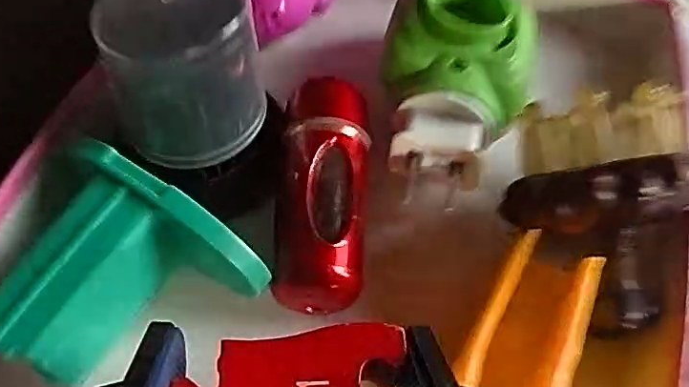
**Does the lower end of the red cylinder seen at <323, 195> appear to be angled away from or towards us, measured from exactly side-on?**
towards

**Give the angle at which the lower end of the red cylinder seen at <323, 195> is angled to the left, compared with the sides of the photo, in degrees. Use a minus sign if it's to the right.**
3

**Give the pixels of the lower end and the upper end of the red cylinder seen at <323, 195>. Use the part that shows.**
<317, 313> and <329, 77>

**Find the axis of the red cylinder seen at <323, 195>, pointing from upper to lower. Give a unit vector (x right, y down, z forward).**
(-0.03, 0.89, -0.46)

